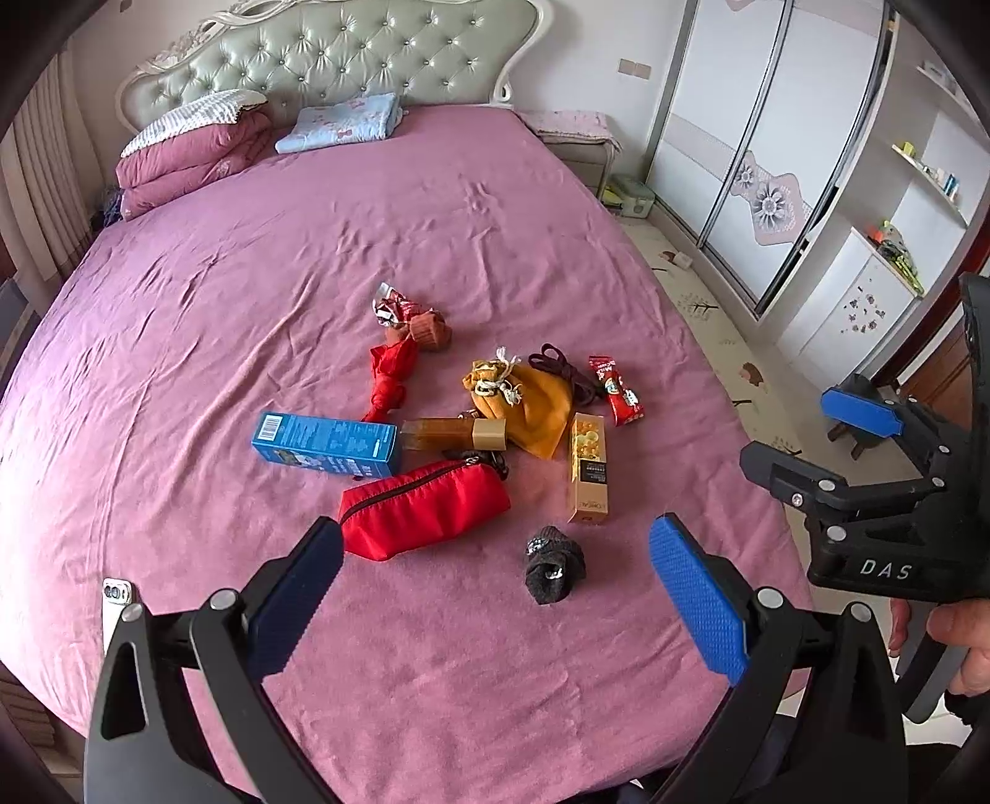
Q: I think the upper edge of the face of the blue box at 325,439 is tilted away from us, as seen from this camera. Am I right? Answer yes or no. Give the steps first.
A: Normal (right, down, forward): (0.05, -0.56, -0.82)
Result: Yes.
